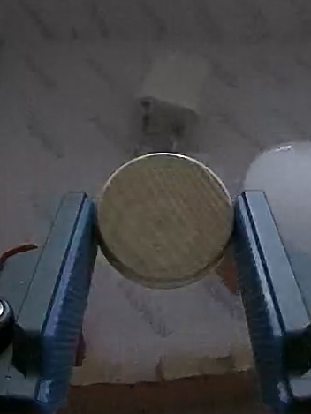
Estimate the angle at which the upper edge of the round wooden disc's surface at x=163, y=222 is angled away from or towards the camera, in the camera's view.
away by 19°

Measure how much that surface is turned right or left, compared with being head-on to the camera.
left by 2°

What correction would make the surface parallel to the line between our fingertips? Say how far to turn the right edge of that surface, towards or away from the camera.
turn it away from the camera by 2°

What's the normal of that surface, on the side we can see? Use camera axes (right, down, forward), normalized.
x=-0.05, y=-0.35, z=-0.93

